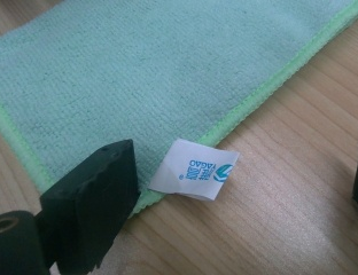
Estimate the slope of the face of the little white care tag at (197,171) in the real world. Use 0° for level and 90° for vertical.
7 degrees.
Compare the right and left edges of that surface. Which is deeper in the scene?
Left.
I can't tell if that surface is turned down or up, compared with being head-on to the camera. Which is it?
Up.
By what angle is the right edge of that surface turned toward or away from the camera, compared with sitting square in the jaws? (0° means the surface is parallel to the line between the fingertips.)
Toward by 8 degrees.
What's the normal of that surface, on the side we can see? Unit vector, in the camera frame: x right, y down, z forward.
x=-0.30, y=-0.38, z=-0.88
